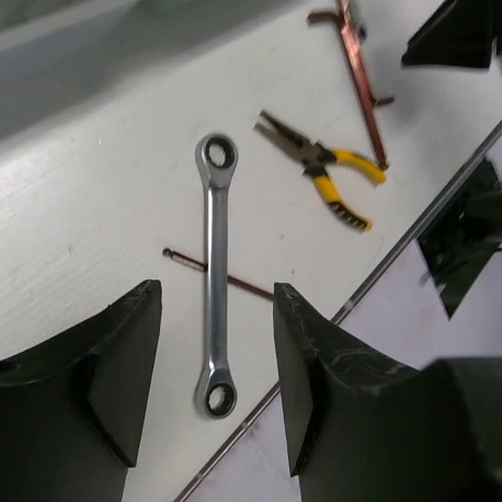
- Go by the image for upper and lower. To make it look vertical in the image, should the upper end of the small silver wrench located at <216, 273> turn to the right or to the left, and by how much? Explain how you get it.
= Ends: upper <217, 134>; lower <216, 418>
Result: 0 degrees.
